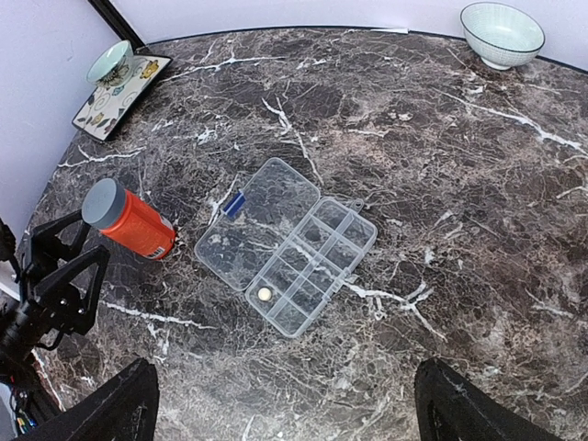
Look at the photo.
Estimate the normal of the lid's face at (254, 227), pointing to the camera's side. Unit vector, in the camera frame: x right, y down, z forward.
[-0.28, -0.38, -0.88]
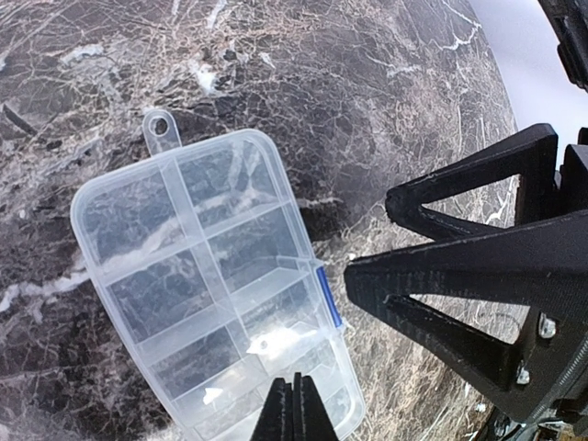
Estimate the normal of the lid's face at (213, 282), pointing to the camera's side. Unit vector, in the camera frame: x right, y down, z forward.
[0.56, -0.05, -0.83]
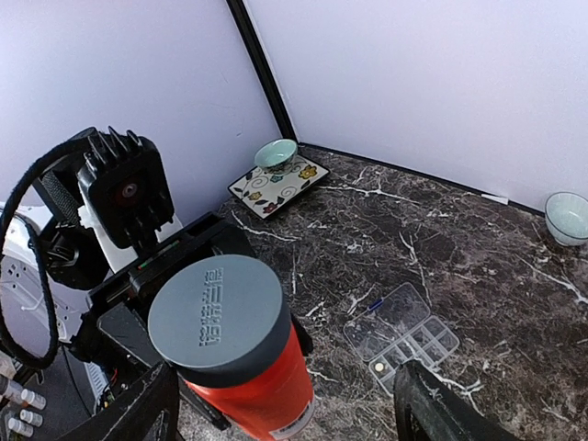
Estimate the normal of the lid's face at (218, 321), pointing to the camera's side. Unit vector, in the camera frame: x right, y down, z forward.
[-0.18, -0.80, -0.58]
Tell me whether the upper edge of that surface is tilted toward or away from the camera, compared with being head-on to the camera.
Away.
